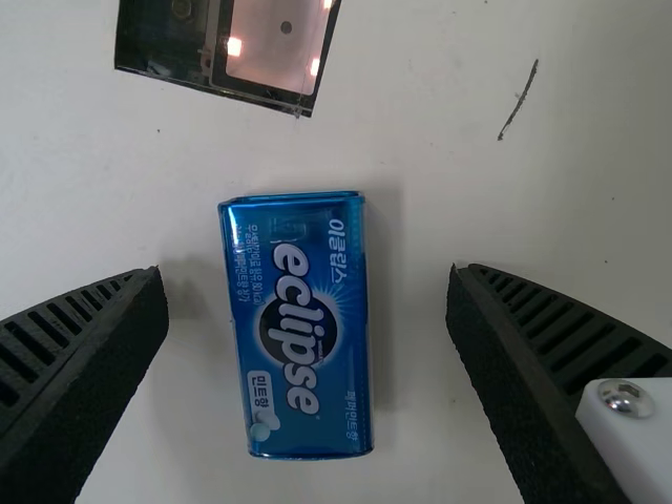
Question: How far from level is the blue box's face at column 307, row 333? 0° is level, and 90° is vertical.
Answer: 4°

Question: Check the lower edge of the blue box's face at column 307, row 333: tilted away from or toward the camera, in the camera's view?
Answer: Away

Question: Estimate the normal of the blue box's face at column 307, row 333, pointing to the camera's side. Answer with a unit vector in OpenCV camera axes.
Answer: [-0.06, 0.23, -0.97]

